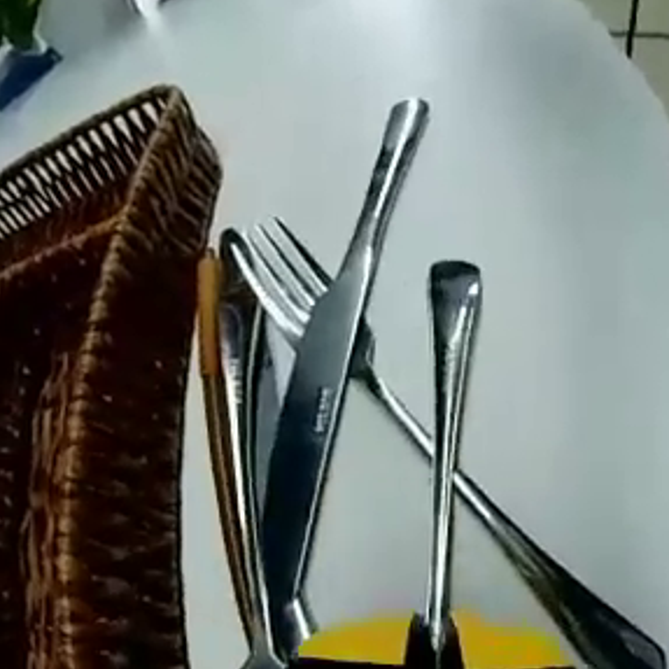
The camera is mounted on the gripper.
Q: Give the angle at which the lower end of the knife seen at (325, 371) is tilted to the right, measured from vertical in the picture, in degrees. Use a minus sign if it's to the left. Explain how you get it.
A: Ends: lower (260, 651); upper (415, 98)
Result: -16
